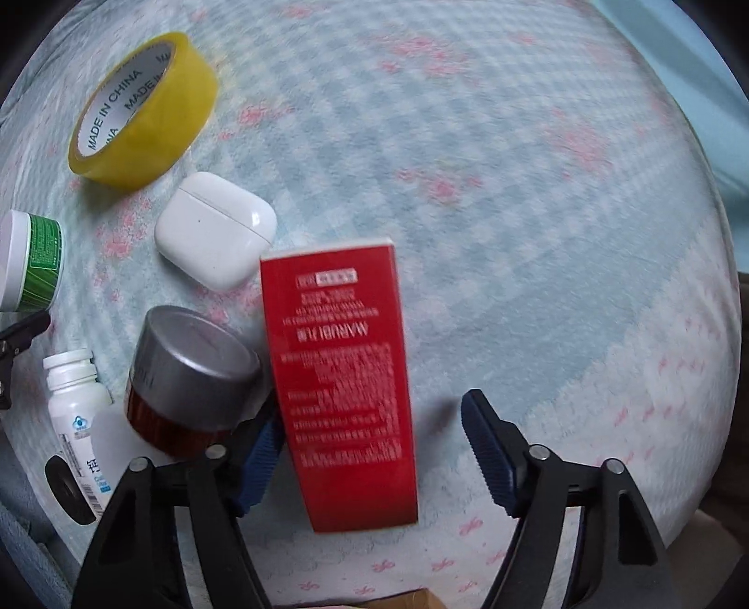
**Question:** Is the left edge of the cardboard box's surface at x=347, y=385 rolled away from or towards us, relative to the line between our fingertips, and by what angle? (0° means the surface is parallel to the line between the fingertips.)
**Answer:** towards us by 3 degrees

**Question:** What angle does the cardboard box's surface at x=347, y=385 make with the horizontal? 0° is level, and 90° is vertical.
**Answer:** 2 degrees

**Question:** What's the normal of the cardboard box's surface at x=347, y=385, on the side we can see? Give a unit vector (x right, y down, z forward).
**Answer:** (0.05, 0.03, -1.00)

